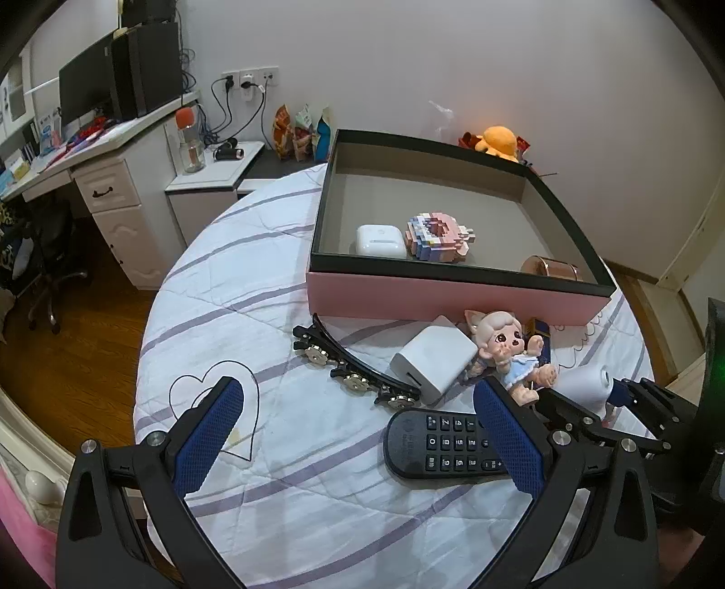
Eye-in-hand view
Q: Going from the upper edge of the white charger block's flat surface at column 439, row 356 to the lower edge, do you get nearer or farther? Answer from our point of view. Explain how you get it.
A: Normal (right, down, forward): (0.15, -0.63, -0.76)
Result: Nearer.
